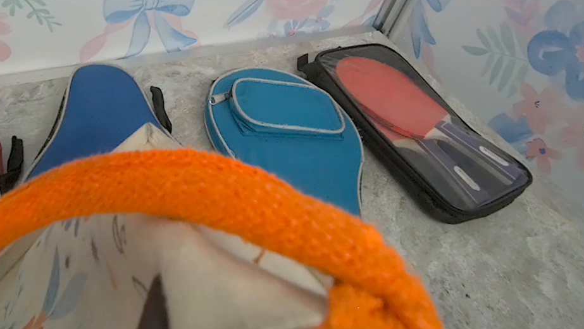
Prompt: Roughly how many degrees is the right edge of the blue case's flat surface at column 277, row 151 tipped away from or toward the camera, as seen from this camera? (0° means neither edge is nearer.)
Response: away by 19 degrees

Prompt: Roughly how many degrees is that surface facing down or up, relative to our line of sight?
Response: up by 35 degrees

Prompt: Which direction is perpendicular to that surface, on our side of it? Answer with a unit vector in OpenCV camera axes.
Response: x=0.29, y=-0.53, z=-0.80

